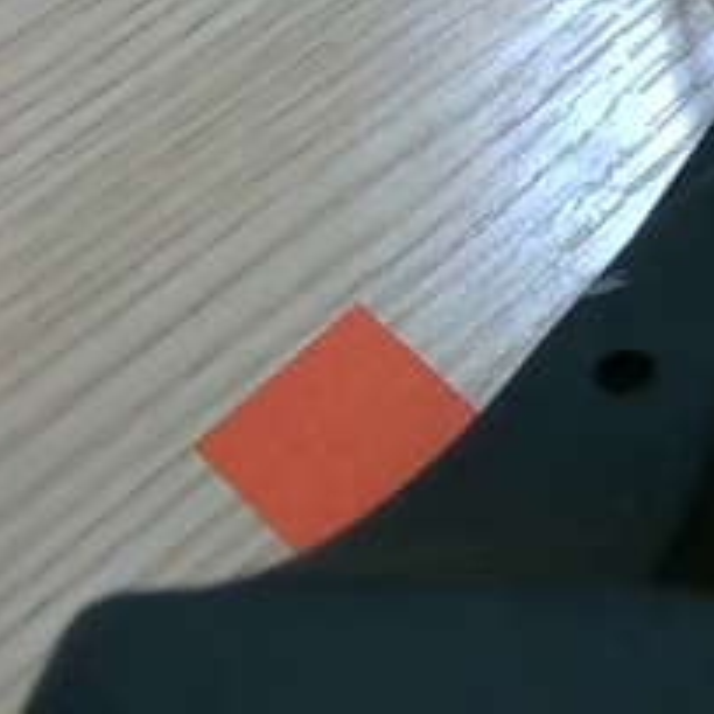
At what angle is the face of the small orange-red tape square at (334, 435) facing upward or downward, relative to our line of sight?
Upward by 18 degrees
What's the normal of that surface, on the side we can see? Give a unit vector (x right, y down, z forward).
x=-0.29, y=-0.34, z=-0.89
